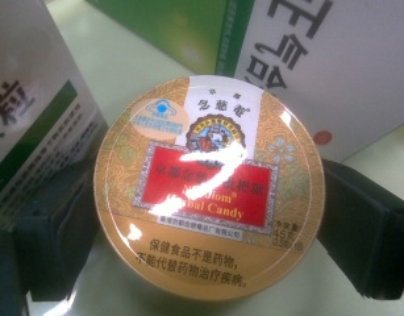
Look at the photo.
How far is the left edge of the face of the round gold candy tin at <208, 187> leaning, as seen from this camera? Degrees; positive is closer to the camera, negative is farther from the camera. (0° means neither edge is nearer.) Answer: 5
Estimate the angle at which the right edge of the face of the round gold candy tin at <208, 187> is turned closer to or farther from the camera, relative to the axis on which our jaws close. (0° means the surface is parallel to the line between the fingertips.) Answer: Closer to the camera by 1 degree.
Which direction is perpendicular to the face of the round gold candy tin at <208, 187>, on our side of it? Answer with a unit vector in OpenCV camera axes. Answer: x=0.07, y=-0.23, z=-0.97
